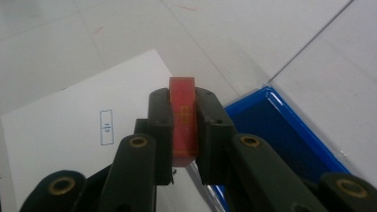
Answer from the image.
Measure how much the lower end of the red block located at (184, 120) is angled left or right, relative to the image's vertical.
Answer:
Right by 3°.
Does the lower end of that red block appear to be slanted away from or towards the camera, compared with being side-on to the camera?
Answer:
Towards the camera.
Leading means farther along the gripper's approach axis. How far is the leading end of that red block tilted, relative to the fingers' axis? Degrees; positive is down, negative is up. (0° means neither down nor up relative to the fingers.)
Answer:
-46
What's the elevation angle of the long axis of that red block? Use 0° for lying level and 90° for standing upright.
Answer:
3°.
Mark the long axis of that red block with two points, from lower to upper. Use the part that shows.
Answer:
(187, 166) and (182, 77)
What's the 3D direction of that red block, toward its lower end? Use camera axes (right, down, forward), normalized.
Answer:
x=0.05, y=0.92, z=-0.40
